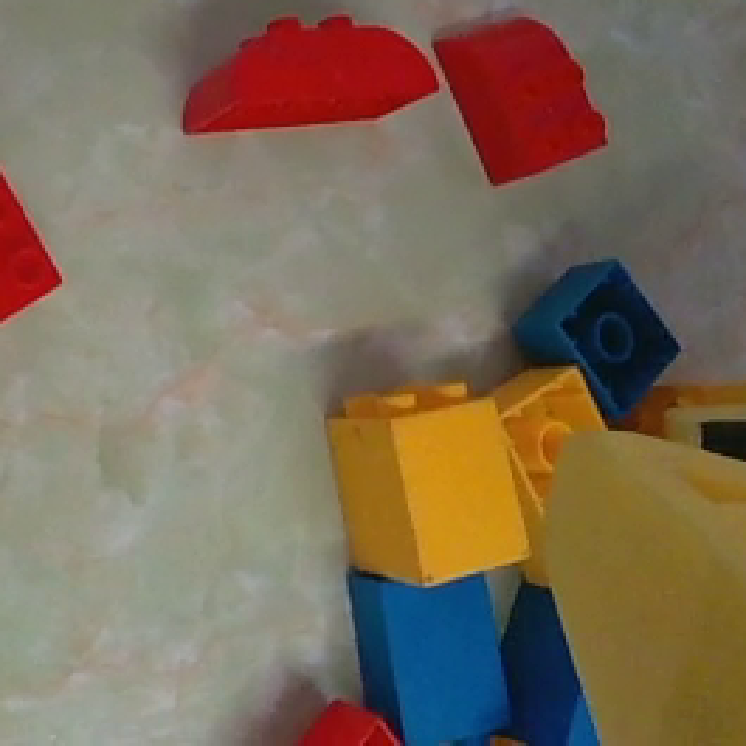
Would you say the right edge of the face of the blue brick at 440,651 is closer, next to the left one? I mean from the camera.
No.
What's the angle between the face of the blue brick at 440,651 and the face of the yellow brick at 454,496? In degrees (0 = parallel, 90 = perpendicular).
1°.
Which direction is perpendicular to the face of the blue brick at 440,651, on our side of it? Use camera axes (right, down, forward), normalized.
[0.50, -0.03, -0.86]
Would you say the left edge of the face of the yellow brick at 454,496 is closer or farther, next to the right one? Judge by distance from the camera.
Closer.
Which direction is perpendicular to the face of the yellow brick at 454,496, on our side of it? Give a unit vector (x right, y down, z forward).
[0.52, -0.03, -0.86]
